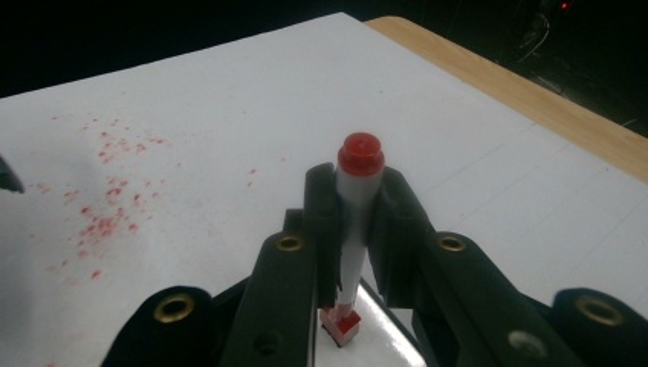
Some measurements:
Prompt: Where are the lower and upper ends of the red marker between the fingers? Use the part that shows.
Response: (339, 346) and (366, 133)

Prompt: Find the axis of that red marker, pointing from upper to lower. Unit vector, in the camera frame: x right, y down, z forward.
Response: [-0.04, 0.79, 0.61]

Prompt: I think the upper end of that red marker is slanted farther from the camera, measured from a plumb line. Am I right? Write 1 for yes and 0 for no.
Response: 1

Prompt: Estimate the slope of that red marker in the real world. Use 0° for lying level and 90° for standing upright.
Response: 79°.

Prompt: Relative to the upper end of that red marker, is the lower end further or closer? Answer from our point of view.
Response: Further.

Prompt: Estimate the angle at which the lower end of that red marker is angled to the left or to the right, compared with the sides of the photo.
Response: Left by 7°.

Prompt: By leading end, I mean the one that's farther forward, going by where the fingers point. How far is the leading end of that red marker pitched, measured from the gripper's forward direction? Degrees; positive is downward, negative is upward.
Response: 70

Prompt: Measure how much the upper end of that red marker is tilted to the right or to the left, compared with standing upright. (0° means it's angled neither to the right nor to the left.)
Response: Left by 3°.

